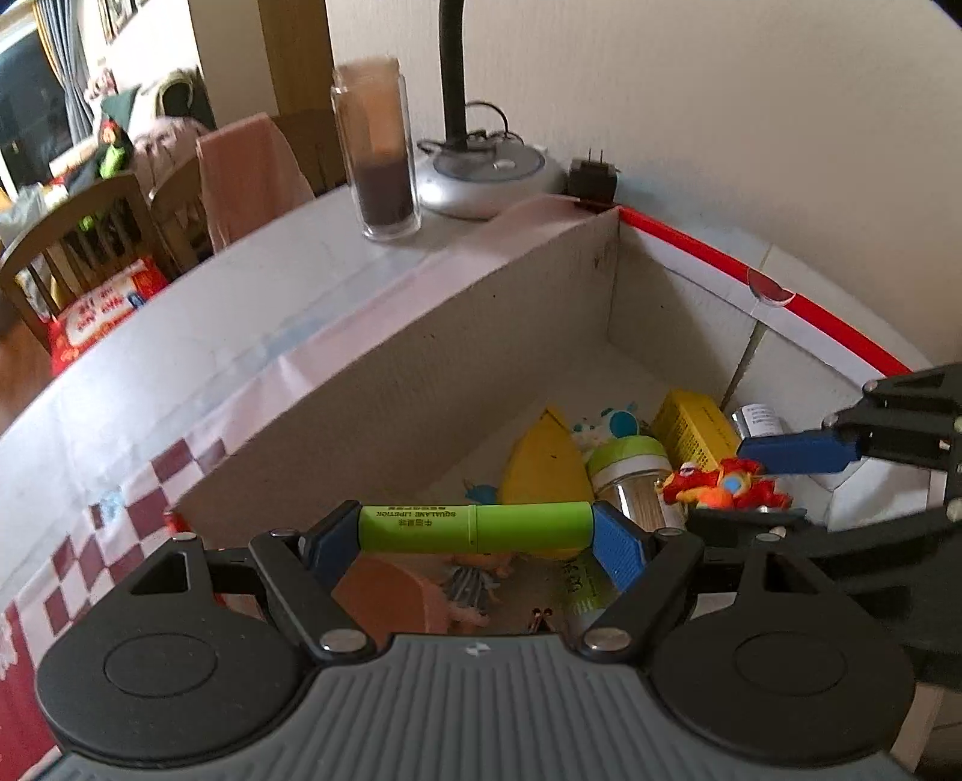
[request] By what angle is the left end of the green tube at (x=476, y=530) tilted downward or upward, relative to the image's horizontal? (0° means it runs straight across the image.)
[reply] 2 deg downward
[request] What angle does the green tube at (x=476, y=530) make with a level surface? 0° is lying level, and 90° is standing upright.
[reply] 2 deg
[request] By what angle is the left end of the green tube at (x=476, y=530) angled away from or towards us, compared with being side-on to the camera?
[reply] 0 deg
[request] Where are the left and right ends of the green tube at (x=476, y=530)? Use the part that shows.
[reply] (x=358, y=530) and (x=593, y=523)
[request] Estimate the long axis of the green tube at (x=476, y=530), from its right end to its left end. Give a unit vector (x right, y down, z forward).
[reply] x=-1.00, y=0.03, z=-0.02
